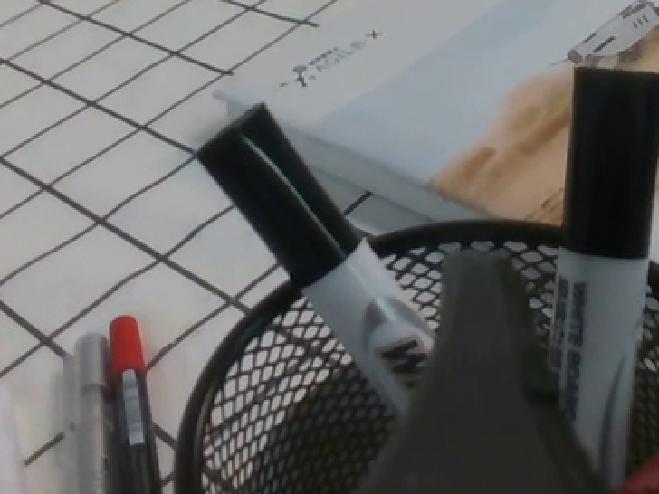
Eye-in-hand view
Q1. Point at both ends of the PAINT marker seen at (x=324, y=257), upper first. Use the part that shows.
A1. (x=223, y=129) and (x=429, y=390)

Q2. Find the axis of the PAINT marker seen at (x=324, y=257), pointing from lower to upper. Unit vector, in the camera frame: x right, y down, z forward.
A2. [-0.61, -0.76, -0.22]

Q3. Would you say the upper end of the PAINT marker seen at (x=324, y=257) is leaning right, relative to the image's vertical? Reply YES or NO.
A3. NO

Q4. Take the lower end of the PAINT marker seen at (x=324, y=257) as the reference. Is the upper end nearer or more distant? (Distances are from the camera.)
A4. Nearer

